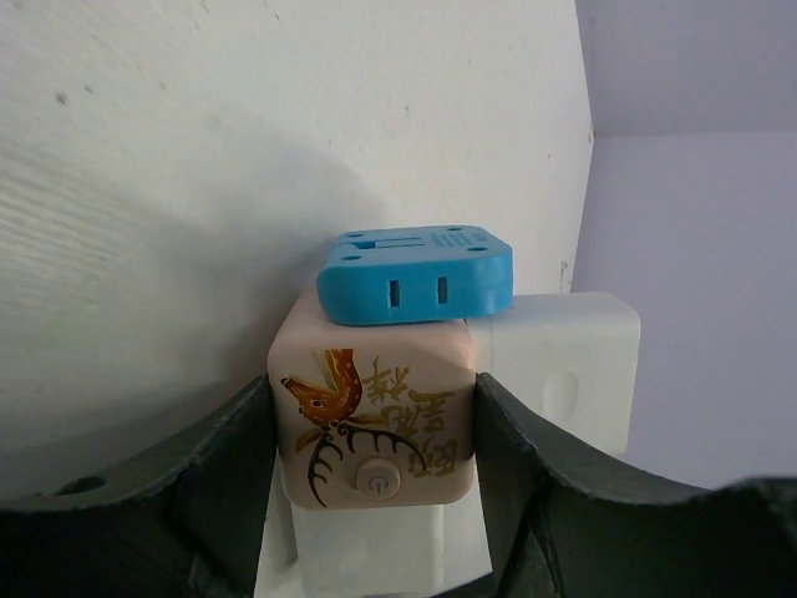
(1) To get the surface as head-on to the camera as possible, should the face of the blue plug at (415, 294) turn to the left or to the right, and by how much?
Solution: turn it to the left by 7 degrees
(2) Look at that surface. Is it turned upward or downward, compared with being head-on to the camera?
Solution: downward
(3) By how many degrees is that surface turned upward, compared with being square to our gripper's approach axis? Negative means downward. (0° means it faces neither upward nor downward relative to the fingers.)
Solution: 36
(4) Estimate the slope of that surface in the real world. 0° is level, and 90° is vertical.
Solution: 57 degrees
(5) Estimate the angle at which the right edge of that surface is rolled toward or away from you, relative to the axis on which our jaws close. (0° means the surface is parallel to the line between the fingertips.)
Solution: away from me by 5 degrees
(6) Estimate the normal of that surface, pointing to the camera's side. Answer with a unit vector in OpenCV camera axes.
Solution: x=0.09, y=0.21, z=-0.97
